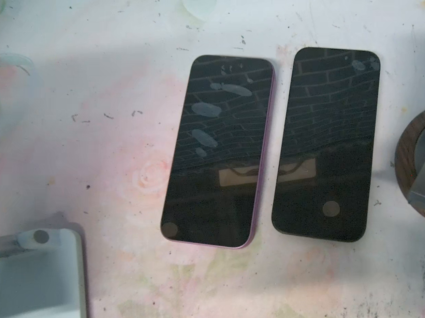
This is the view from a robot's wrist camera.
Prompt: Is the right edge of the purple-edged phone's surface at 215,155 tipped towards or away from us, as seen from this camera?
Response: towards

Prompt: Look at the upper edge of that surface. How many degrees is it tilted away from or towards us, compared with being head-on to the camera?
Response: away by 23 deg

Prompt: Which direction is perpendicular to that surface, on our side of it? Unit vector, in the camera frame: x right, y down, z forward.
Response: [-0.42, -0.34, -0.84]

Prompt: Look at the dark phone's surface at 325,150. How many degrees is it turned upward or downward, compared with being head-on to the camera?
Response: up by 23 deg

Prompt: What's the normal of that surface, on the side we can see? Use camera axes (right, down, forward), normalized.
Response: [-0.44, -0.34, -0.83]

